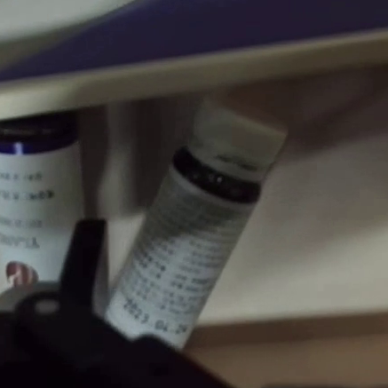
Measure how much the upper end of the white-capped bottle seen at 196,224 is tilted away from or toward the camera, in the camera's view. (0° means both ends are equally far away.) toward by 18 degrees
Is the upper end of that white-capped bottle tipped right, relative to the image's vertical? yes
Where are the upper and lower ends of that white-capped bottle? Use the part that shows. 248,107 and 143,343
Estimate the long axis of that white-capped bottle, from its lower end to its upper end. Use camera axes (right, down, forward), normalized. x=0.39, y=-0.89, z=-0.25
